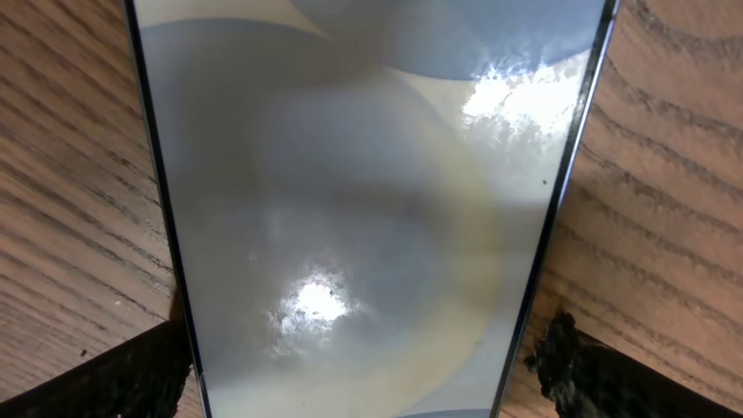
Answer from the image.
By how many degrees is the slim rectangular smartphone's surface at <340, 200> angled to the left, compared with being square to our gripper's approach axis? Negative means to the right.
0

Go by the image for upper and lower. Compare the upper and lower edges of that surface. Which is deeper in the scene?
lower

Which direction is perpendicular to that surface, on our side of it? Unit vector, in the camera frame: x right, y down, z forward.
[0.00, 0.41, -0.91]

